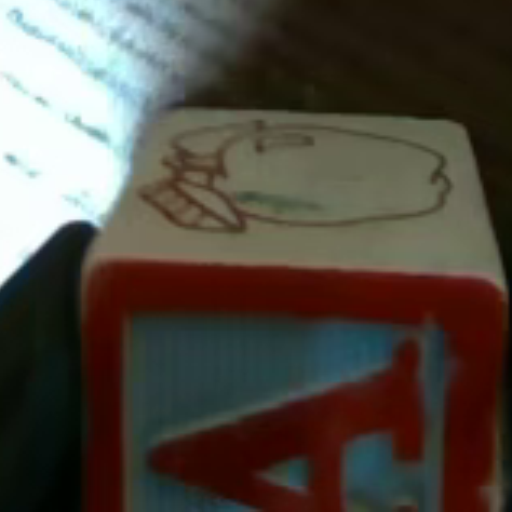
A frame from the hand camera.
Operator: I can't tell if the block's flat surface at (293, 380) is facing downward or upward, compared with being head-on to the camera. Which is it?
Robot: Down
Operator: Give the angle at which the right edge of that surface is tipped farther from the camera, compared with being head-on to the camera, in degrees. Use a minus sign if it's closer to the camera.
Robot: -1
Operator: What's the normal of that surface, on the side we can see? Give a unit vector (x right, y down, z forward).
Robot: [-0.05, 0.36, -0.93]
